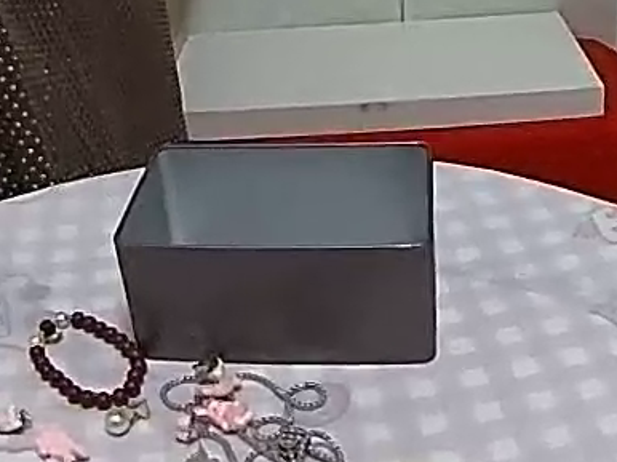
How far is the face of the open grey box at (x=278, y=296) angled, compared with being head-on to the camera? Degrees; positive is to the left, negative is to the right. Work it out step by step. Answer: Normal (right, down, forward): (-0.10, 0.56, -0.82)
Result: 9
